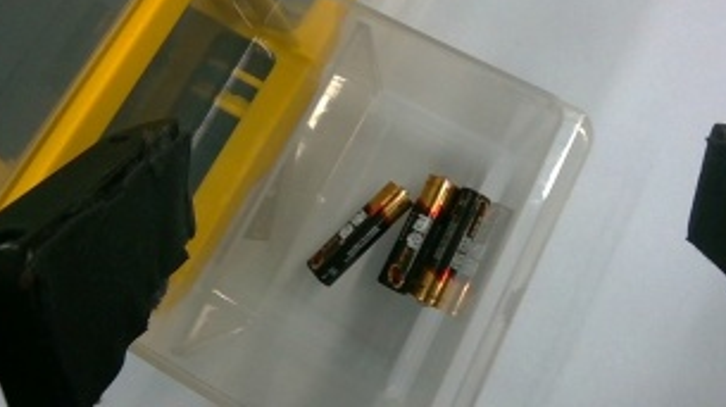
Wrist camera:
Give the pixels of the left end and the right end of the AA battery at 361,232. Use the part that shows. 316,275 and 404,190
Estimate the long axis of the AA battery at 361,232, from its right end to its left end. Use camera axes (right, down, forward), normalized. (-0.72, 0.69, -0.05)
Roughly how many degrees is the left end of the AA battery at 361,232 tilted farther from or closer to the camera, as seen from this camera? closer to the camera by 1 degree
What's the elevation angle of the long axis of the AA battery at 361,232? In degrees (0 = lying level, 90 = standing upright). 5 degrees
